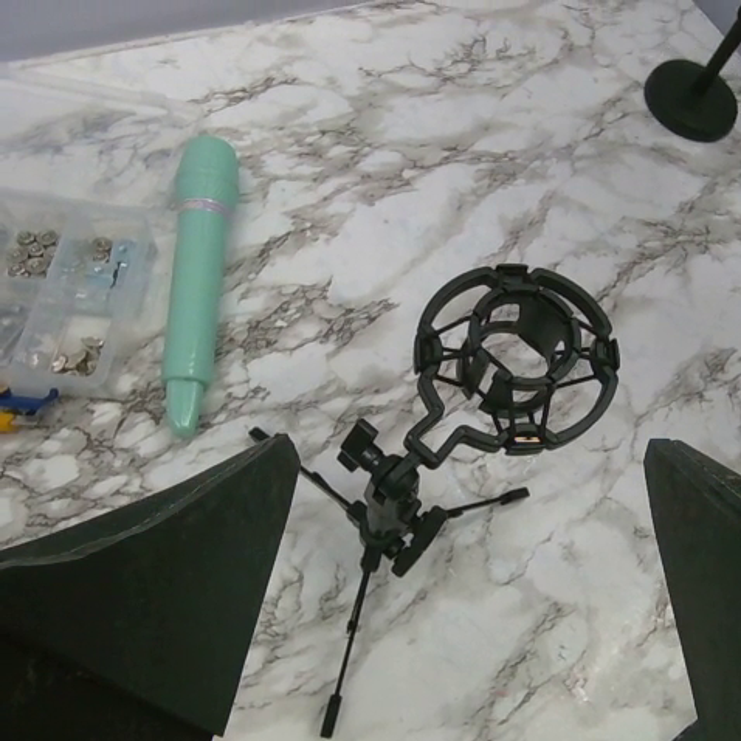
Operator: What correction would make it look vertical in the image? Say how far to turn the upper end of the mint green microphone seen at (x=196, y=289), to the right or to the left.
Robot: Turn it left by 6°
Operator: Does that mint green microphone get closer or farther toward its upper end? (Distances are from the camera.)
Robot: Farther
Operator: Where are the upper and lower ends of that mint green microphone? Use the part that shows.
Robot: (x=212, y=136) and (x=182, y=437)
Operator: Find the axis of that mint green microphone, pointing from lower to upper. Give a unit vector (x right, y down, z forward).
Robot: x=0.00, y=-0.94, z=0.34
